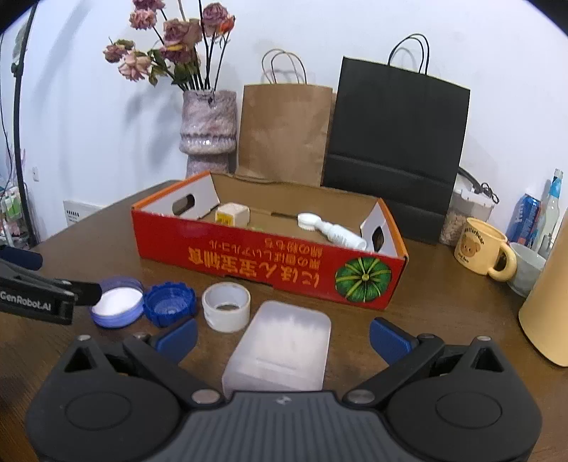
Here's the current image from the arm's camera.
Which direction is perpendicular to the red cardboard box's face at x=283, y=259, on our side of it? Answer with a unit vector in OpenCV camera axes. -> x=-0.21, y=0.43, z=-0.88
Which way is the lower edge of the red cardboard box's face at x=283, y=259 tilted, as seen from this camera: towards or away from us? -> away
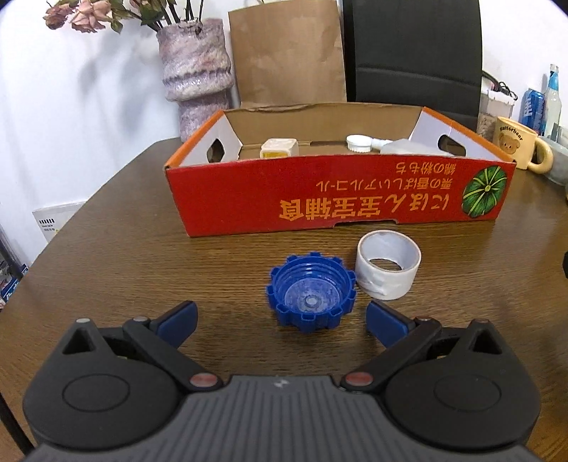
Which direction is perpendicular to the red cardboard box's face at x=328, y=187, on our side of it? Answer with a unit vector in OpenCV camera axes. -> x=0.02, y=0.65, z=-0.76
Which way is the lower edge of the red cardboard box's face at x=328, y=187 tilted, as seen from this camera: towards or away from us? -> away
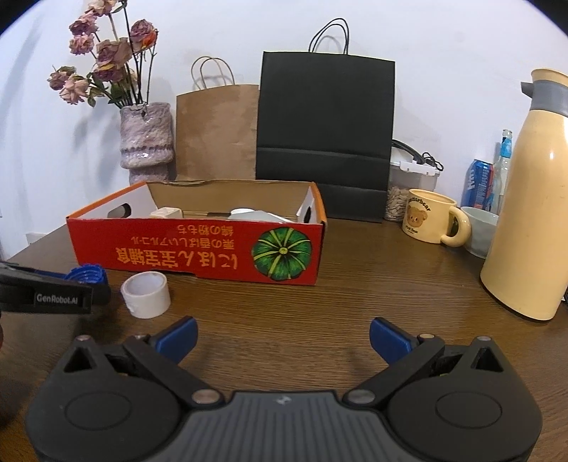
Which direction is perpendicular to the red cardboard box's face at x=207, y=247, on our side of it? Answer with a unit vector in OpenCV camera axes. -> x=-0.05, y=0.40, z=-0.91
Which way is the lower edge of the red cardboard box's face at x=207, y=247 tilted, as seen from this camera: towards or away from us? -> away
